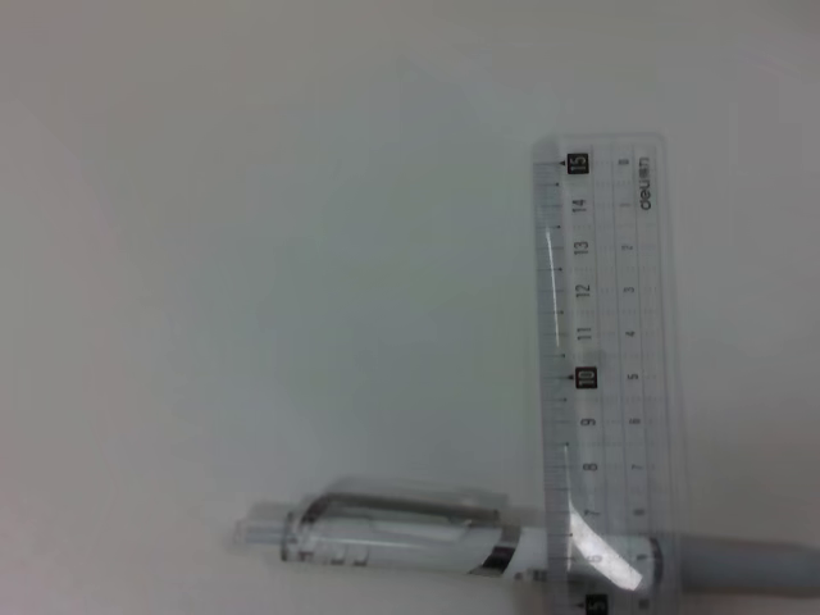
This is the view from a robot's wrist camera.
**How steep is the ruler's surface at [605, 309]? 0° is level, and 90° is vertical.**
2°

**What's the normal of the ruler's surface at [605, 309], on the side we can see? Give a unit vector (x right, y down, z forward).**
x=0.04, y=-0.06, z=-1.00

